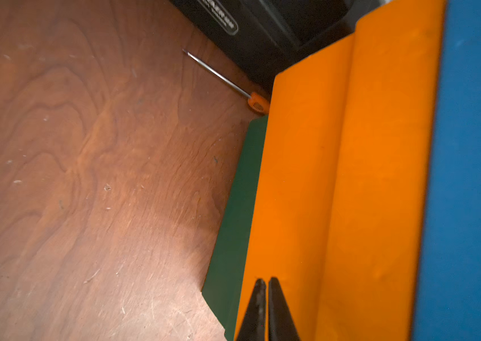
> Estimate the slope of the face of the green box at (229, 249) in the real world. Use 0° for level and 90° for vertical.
89 degrees
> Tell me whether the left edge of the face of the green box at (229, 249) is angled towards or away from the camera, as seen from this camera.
Away
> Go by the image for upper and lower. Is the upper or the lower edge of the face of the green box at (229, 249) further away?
Upper
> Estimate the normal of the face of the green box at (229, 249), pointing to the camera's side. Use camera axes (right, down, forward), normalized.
[-0.81, -0.31, -0.49]
